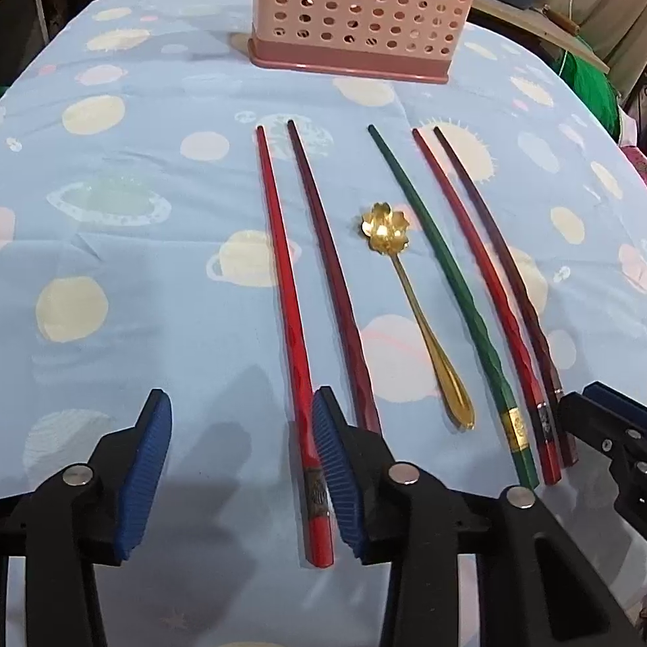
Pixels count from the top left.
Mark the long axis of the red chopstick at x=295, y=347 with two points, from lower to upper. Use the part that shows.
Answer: x=321, y=568 and x=259, y=126
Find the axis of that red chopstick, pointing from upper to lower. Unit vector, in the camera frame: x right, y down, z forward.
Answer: (0.17, 0.89, -0.42)
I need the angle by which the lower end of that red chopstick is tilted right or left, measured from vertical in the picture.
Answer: Right by 8°.
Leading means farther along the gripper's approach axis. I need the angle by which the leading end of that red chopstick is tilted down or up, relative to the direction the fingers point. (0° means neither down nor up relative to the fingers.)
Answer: Up by 43°.
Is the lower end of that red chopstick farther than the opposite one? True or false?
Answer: False.
